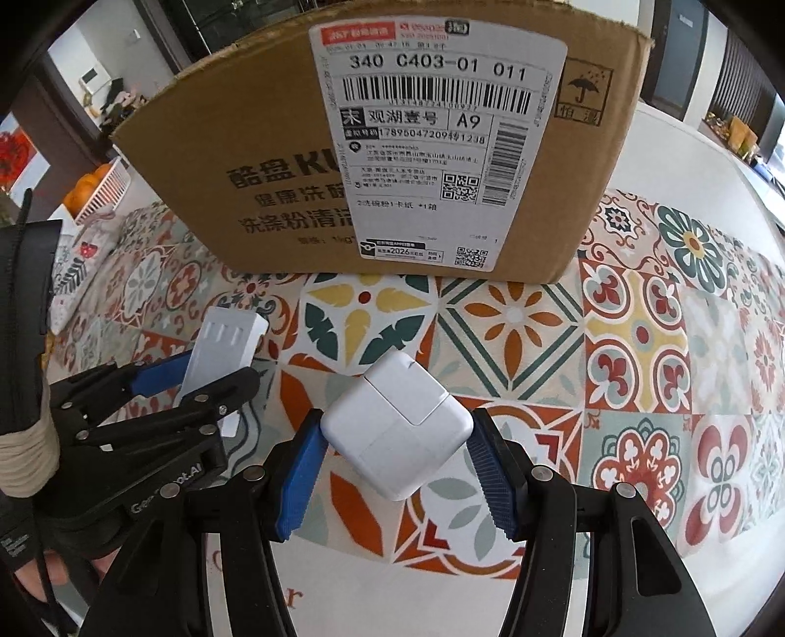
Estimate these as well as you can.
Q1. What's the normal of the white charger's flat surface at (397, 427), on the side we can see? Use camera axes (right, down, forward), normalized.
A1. x=-0.07, y=-0.31, z=-0.95

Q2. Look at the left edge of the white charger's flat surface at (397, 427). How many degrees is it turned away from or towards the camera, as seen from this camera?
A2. Away from the camera by 3°

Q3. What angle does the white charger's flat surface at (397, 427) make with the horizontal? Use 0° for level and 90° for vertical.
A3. 9°

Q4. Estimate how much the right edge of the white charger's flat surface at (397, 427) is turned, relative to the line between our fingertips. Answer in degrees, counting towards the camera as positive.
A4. 4

